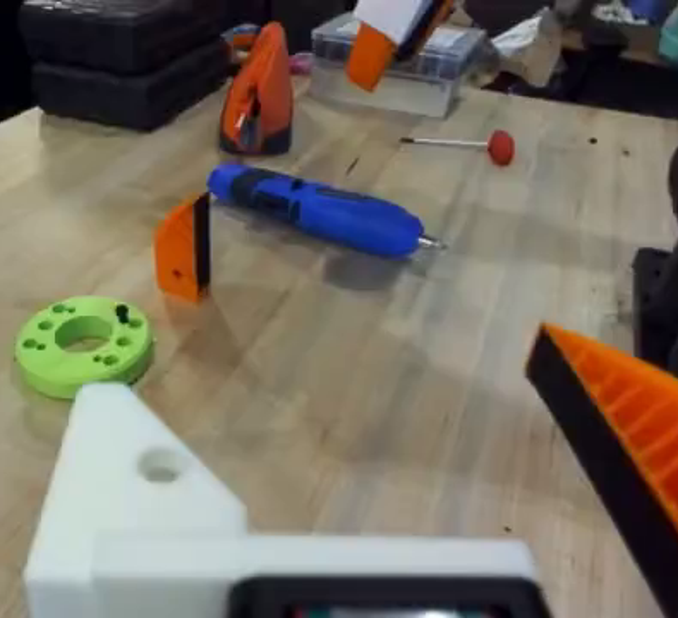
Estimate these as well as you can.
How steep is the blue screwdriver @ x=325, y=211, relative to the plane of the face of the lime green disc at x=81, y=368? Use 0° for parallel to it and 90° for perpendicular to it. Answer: 1 deg
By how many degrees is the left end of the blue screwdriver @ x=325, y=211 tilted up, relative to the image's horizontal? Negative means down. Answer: 18
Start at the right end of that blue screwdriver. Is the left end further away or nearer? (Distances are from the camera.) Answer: further away
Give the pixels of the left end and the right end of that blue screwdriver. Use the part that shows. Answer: x=209, y=174 and x=444, y=249
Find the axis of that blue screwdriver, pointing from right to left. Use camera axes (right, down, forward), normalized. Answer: (-0.88, -0.35, 0.33)
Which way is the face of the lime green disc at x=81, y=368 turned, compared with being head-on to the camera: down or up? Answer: up
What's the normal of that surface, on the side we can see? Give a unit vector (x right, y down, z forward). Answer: (0.11, -0.78, -0.61)
